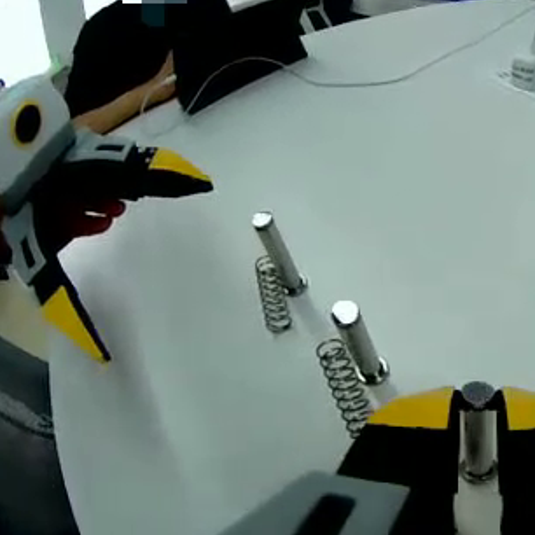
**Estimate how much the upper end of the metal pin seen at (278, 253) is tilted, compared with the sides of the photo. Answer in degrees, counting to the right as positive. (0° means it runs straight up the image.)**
-28

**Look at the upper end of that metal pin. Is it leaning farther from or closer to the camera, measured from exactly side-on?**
closer

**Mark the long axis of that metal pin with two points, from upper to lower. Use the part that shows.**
(258, 213) and (300, 292)

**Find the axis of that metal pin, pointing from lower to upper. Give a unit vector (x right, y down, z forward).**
(-0.38, -0.62, -0.69)

